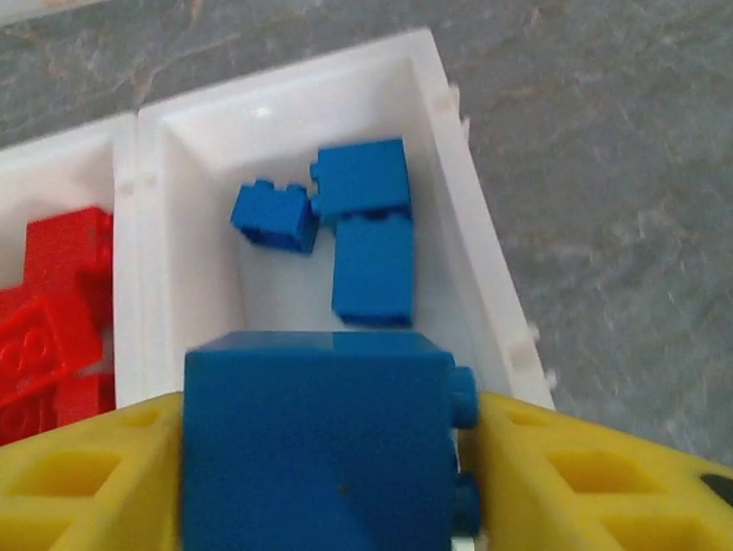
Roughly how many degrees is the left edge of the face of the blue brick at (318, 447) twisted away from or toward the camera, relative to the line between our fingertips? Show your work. Normal (right, down, forward): [0.04, 0.05, -1.00]
Line between the fingertips: [1.00, 0.00, 0.06]
Result: Away by 1 deg
